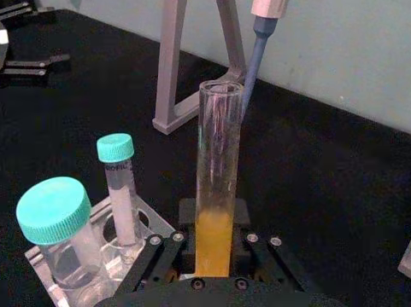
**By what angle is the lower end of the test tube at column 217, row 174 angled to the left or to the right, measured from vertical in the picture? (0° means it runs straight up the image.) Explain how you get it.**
Ends: lower column 210, row 277; upper column 223, row 81
Result: 4 degrees to the left.

